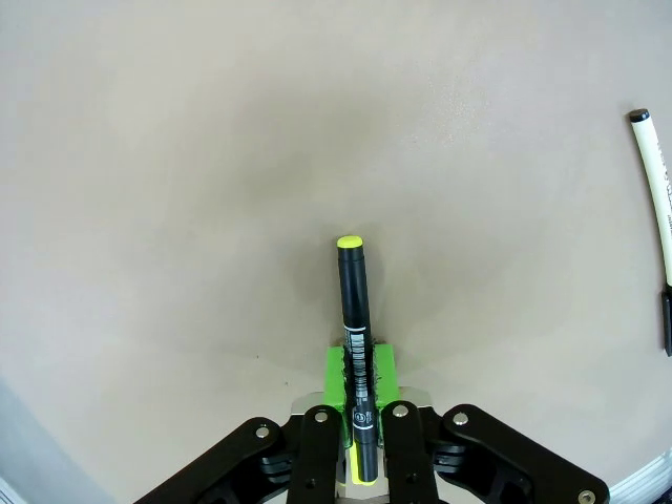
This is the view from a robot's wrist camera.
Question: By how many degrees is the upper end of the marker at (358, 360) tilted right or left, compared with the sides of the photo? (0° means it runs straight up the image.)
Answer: left by 4°

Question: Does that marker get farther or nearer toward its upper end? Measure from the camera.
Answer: nearer

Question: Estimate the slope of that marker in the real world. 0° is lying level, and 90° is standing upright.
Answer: 13°

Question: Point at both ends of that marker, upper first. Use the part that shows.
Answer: (348, 236) and (367, 483)

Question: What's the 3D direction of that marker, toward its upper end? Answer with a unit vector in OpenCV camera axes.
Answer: [-0.09, -0.99, -0.08]

